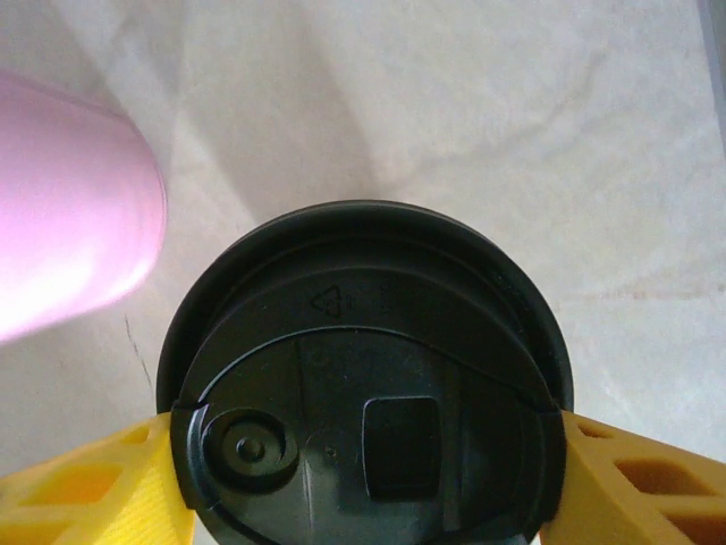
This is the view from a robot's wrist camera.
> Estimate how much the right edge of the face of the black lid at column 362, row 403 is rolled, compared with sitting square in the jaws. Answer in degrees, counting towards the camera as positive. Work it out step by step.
Normal (right, down, forward): (-0.04, 0.13, -0.99)
Line between the fingertips: (1.00, -0.01, 0.00)
Result: 2
